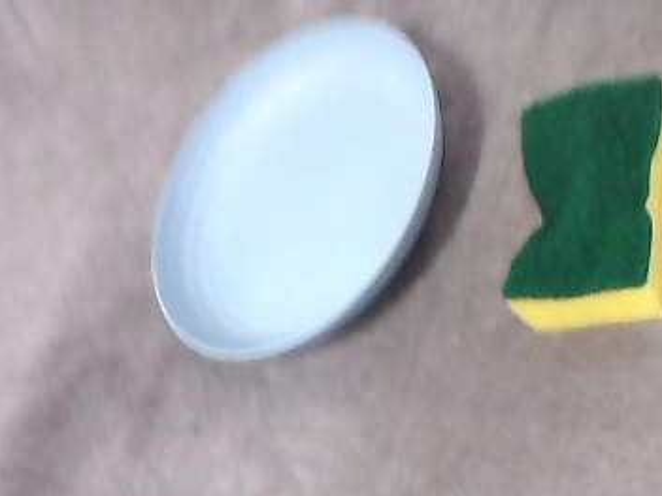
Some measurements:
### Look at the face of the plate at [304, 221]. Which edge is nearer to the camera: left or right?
right

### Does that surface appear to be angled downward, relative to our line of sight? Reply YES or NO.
NO

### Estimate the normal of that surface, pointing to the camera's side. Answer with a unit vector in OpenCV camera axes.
x=-0.65, y=-0.41, z=-0.64

